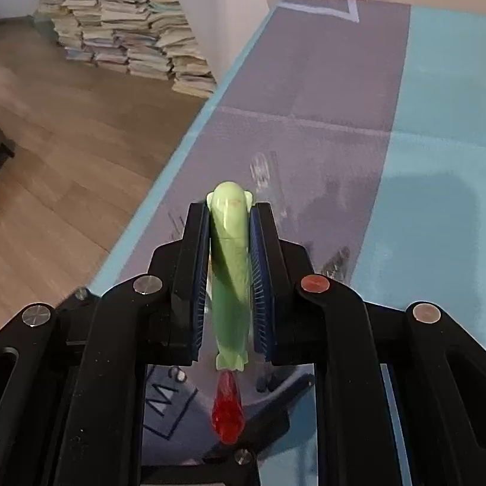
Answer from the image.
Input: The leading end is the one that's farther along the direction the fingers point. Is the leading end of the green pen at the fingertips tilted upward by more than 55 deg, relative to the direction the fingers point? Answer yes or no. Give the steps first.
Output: Ends: upper 228,181; lower 234,371
Axis, lower to upper (right, down, forward): [-0.02, -0.97, -0.24]
Fingers: [-0.04, -0.56, 0.83]
Result: yes
